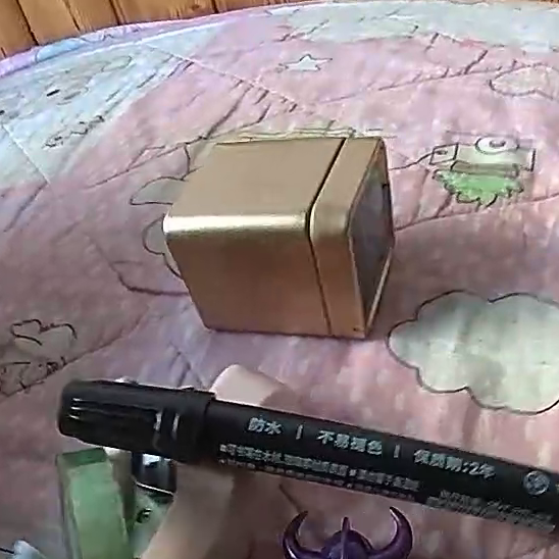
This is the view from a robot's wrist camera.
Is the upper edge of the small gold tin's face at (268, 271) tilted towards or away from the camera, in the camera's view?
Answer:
Towards.
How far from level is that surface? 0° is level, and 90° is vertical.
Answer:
88 degrees.
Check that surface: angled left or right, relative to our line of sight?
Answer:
Left.
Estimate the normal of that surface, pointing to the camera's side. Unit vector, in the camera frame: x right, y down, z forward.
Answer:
[-0.30, 0.65, -0.70]
